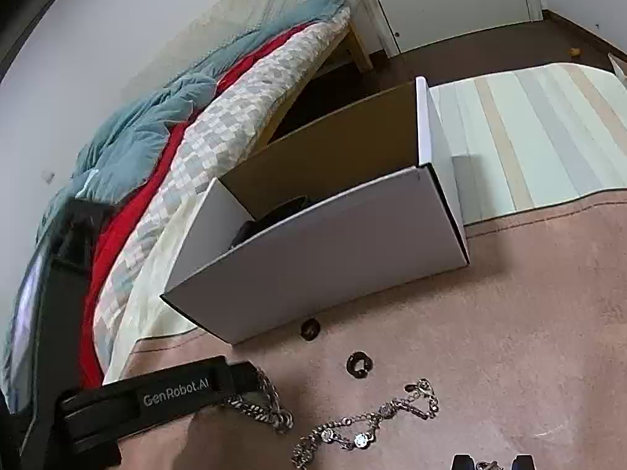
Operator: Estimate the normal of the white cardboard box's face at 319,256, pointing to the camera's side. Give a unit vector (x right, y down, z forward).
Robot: [-0.11, 0.68, -0.73]
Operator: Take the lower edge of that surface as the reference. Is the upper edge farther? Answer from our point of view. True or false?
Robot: False
